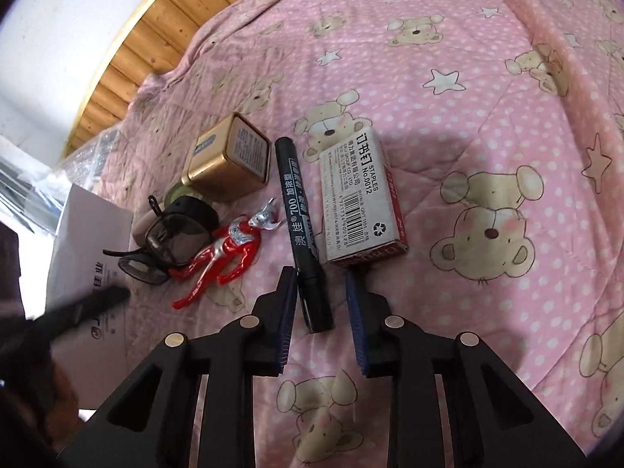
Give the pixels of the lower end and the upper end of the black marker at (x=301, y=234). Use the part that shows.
(x=322, y=331) and (x=283, y=137)
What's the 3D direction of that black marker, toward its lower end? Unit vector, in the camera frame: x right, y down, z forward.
x=0.19, y=0.89, z=-0.42
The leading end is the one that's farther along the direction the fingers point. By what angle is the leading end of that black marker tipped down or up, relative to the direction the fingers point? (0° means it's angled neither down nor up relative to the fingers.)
up by 45 deg
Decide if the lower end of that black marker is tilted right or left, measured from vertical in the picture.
right
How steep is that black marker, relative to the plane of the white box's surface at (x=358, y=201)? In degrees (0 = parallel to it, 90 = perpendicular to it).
2 deg
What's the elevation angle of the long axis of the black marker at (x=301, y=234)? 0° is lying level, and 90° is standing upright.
1 deg
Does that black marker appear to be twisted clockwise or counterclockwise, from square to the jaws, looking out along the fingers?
counterclockwise
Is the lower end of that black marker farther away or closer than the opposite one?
closer
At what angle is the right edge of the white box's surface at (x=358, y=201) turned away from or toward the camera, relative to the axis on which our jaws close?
toward by 34 deg
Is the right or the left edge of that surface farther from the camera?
left
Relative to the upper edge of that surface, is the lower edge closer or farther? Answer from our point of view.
closer
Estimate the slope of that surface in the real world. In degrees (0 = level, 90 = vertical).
6 deg
